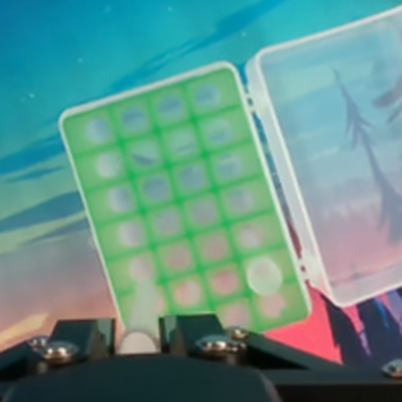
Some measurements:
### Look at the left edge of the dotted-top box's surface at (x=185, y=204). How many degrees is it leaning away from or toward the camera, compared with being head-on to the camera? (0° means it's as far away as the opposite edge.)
away from the camera by 1°

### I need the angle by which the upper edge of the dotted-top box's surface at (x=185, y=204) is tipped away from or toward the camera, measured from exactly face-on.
toward the camera by 7°

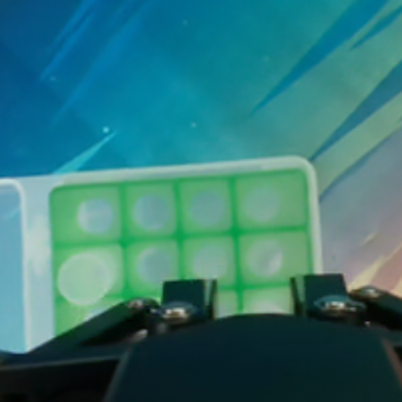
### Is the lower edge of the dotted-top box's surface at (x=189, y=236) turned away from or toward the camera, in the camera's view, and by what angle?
away from the camera by 5°

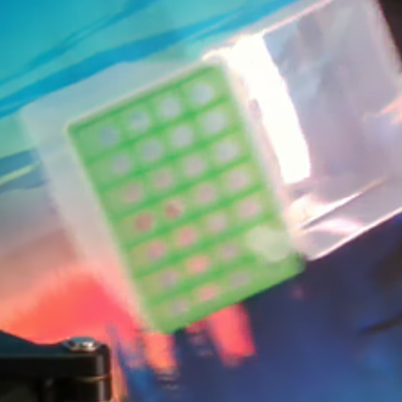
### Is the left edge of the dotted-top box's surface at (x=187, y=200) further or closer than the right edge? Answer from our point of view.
closer

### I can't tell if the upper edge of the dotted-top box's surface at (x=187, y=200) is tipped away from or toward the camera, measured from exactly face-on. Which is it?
toward the camera

